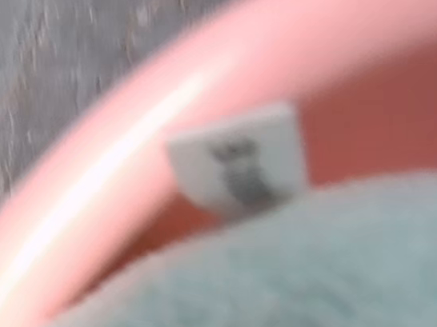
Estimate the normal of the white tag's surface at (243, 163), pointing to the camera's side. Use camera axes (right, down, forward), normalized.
[0.14, 0.26, -0.96]
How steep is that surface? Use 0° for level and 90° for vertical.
20°
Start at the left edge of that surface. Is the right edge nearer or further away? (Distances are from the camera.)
Further away
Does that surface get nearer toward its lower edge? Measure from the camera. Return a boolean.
False
